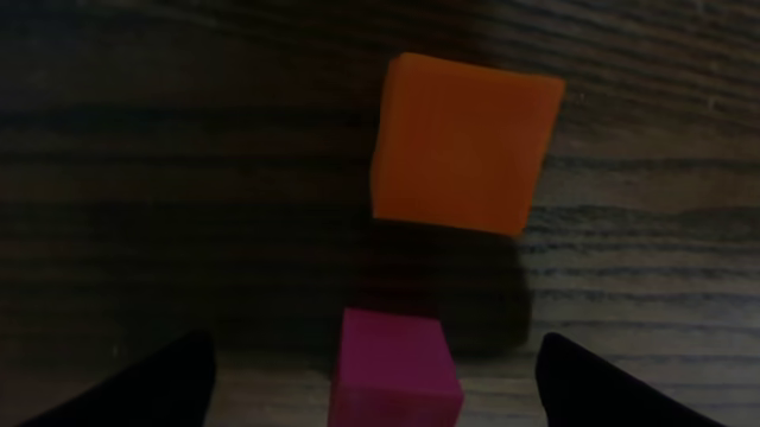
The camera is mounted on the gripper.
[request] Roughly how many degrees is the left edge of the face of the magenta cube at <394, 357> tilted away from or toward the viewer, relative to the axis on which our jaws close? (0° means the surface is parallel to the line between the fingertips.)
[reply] 9° toward.
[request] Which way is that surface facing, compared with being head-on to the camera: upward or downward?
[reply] Up.
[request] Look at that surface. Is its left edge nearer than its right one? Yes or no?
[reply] Yes.
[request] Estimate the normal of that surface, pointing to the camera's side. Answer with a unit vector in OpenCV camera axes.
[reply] x=0.15, y=-0.93, z=-0.33
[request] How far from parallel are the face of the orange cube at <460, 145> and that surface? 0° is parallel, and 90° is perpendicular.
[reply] 90°.
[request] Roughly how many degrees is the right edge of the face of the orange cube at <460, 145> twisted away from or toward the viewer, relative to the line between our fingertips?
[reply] 5° away.
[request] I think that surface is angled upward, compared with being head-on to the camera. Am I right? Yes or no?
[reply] No.
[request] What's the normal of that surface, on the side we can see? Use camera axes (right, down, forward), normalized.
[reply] x=0.04, y=0.34, z=-0.94
